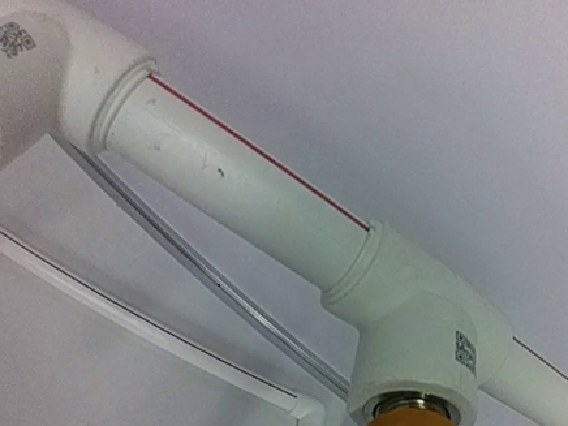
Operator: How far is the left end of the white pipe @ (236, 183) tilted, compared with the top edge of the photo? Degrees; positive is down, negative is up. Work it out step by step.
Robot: Ends: left (121, 104); right (352, 263)
Result: -35
